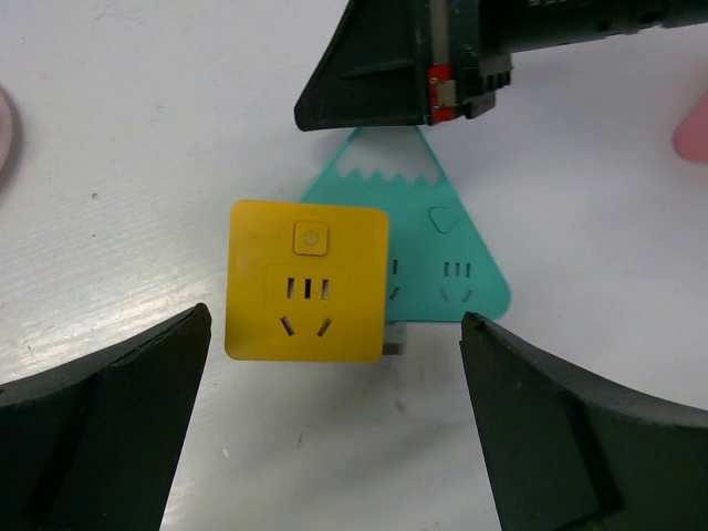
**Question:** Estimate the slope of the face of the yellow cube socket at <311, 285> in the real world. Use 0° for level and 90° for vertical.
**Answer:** 4 deg.

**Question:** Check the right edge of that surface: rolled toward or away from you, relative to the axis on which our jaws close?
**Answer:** Away from me.

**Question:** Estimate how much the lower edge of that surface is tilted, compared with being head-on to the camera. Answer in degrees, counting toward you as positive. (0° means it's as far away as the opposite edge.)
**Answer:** 2

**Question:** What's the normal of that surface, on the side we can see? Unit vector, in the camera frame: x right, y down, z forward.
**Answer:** x=0.17, y=-0.08, z=-0.98

